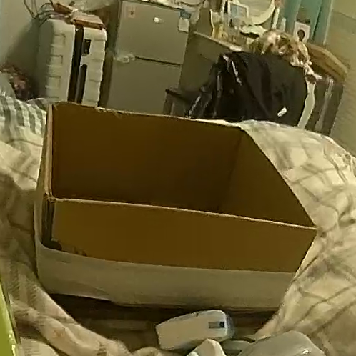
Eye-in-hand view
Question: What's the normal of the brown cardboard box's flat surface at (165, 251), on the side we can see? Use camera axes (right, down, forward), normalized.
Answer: (0.27, 0.43, -0.86)

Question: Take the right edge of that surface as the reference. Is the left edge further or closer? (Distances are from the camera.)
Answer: Closer.

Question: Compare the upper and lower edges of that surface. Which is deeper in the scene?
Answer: Lower.

